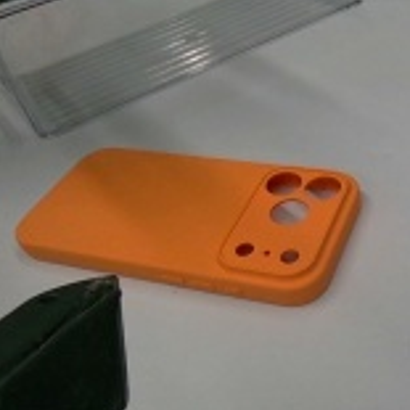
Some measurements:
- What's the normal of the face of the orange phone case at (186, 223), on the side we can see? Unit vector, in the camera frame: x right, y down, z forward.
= [-0.28, -0.75, -0.60]
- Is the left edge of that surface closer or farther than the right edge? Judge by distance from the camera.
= farther
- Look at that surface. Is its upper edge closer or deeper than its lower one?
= deeper
